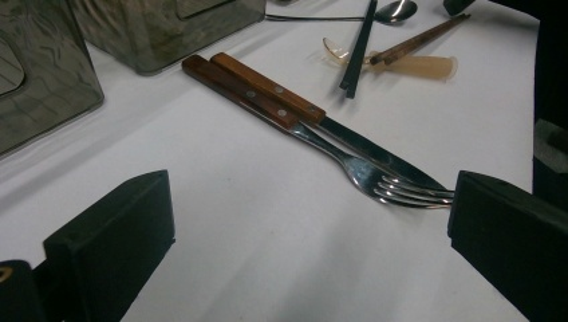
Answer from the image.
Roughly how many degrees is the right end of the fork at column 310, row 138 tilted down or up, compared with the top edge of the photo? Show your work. Ends: right column 439, row 221; left column 185, row 57
Result: 33 degrees down
